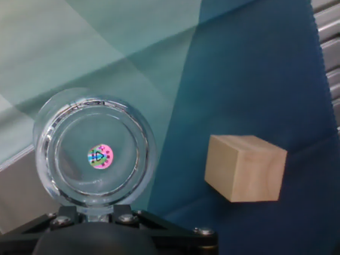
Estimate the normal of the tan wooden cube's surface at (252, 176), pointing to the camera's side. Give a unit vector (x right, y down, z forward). x=0.37, y=0.22, z=-0.90
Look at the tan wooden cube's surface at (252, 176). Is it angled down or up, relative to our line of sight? down
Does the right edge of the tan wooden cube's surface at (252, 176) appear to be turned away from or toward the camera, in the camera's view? away from the camera
